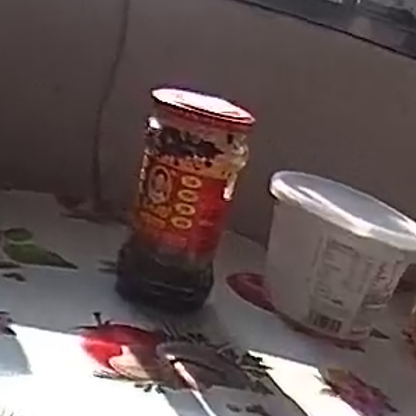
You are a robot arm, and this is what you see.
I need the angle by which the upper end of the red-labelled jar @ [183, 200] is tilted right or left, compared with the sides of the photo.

14 degrees right

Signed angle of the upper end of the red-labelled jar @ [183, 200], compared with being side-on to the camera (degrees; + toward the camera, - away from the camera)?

16

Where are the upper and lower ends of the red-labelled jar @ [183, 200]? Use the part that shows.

[208, 94] and [155, 307]

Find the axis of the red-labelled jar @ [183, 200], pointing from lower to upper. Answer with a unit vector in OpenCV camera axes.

x=0.27, y=-0.92, z=-0.27

